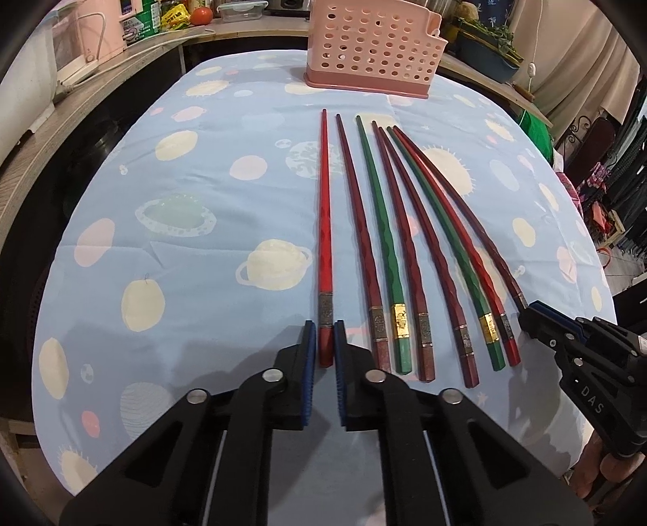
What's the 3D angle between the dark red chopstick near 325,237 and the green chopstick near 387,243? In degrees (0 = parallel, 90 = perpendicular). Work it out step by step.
Ends: upper 323,109; lower 326,367
Axis, lower to upper (right, down, forward): x=-0.01, y=-0.89, z=0.45
Other ends: upper 356,115; lower 405,374
Other axis, lower to upper: x=-0.04, y=-0.89, z=0.45
Result: 2 degrees

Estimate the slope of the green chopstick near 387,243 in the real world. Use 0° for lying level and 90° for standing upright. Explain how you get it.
Ends: upper 356,115; lower 405,374
Axis, lower to upper (right, down, forward): x=-0.04, y=-0.89, z=0.45
Up: x=0.10, y=-0.45, z=-0.89
Result: 0 degrees

